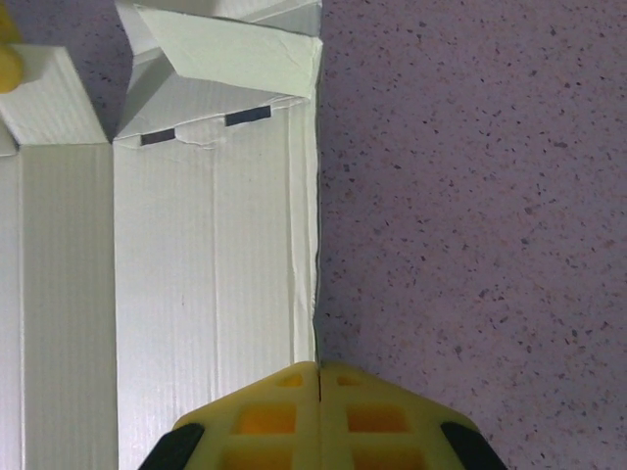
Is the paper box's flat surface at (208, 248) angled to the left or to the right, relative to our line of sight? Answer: Left.
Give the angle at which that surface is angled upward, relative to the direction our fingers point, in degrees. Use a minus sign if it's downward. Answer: 30
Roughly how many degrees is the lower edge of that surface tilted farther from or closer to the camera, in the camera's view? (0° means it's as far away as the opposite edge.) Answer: Closer by 3 deg.
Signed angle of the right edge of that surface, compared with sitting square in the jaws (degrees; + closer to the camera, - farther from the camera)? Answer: 21
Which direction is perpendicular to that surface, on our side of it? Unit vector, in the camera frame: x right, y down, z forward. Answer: [-0.37, -0.07, -0.93]
